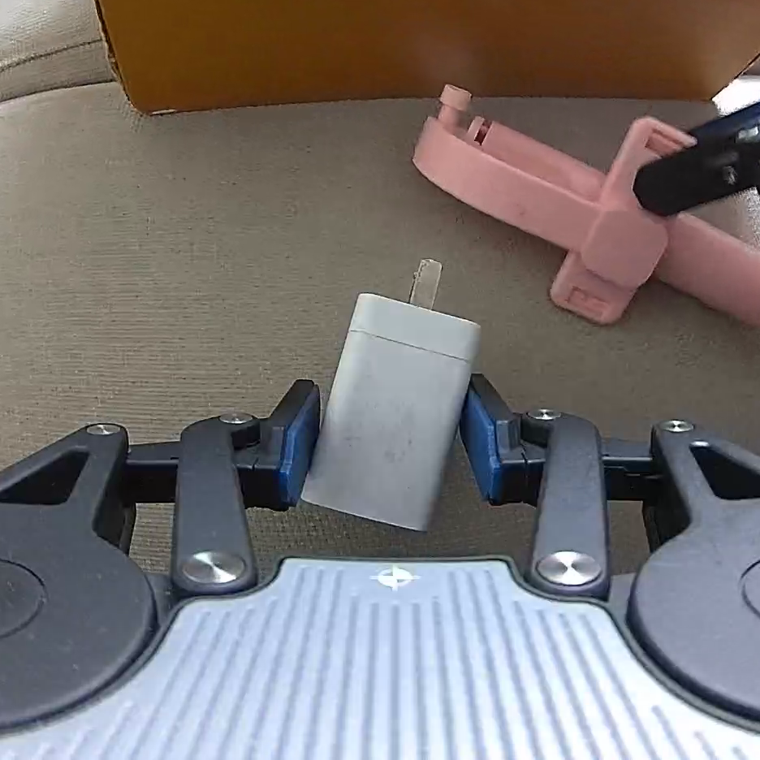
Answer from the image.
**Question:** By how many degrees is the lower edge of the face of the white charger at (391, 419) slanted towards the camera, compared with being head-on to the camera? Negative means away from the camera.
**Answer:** -4

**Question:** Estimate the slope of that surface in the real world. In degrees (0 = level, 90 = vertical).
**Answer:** 18°

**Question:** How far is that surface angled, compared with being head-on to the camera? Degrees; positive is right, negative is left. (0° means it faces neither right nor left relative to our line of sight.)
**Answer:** -1

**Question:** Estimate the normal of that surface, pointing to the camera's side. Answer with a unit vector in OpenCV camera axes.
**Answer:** x=-0.03, y=0.00, z=-1.00

